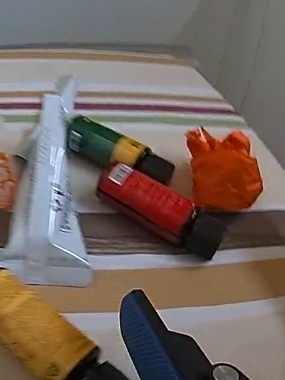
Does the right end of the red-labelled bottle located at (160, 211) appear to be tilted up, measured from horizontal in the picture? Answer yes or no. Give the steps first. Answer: Ends: right (217, 248); left (101, 175)
Result: no
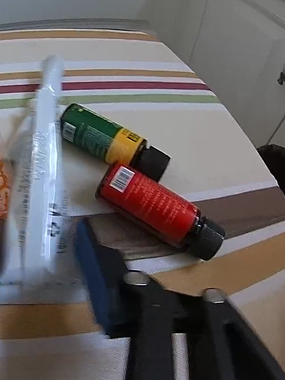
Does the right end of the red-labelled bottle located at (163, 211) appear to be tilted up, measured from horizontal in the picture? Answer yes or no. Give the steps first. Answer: Ends: right (218, 249); left (105, 173)
Result: no
